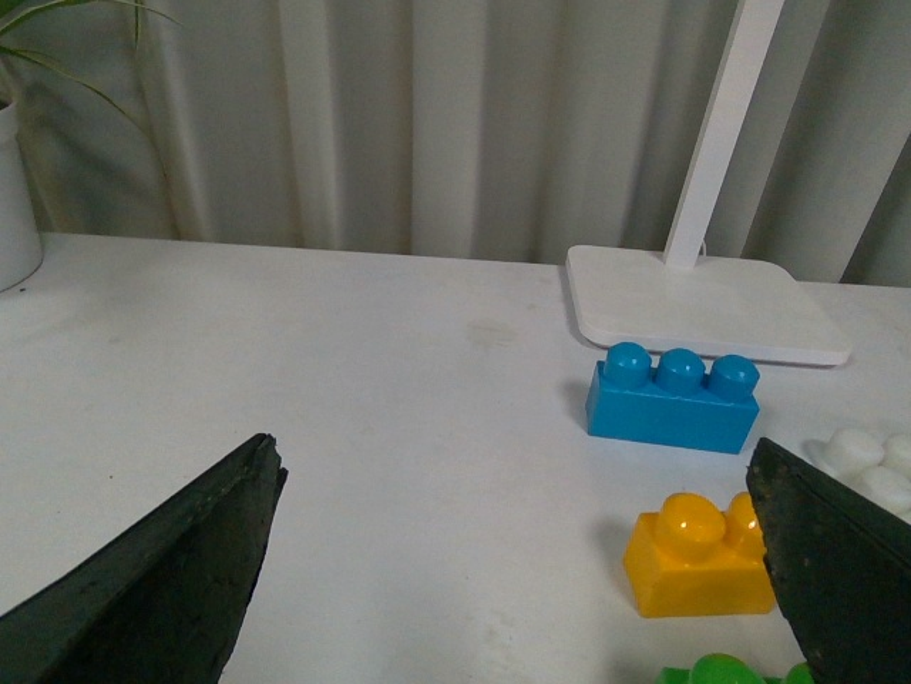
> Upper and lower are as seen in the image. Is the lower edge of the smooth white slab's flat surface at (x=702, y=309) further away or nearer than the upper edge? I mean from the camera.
Nearer
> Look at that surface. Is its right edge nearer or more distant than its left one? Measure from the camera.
More distant
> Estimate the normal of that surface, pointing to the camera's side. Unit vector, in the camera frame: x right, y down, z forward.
x=0.07, y=-0.83, z=-0.56
